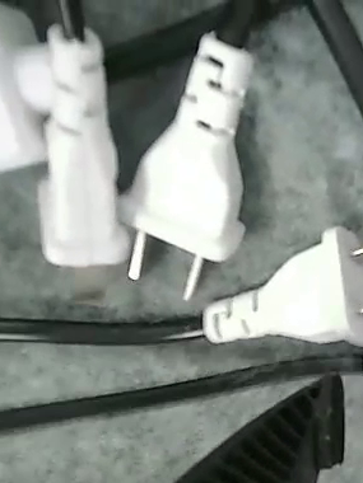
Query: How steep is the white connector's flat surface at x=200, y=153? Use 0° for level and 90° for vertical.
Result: 13°
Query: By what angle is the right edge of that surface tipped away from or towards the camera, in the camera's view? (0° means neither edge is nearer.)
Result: Towards the camera by 7°
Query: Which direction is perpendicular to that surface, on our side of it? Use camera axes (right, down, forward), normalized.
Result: x=-0.16, y=0.22, z=-0.96
